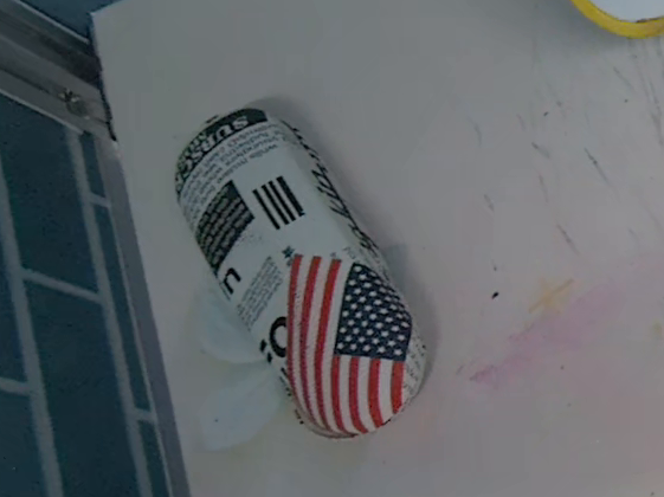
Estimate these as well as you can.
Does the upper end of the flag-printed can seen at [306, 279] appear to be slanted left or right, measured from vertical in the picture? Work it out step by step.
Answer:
Ends: upper [221, 113]; lower [381, 426]
Result: Left
